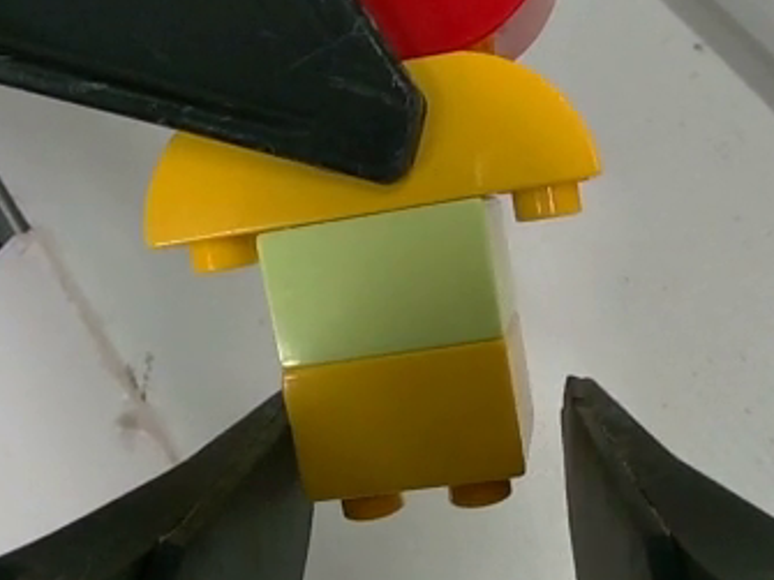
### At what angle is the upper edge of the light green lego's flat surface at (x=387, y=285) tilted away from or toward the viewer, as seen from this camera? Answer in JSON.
{"direction": "toward", "degrees": 8}

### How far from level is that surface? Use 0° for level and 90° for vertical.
19 degrees

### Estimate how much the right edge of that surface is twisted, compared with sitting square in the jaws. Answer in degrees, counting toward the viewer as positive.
7

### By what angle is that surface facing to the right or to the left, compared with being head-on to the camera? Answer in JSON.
{"direction": "left", "degrees": 13}

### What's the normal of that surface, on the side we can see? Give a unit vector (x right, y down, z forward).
[-0.22, 0.13, -0.97]

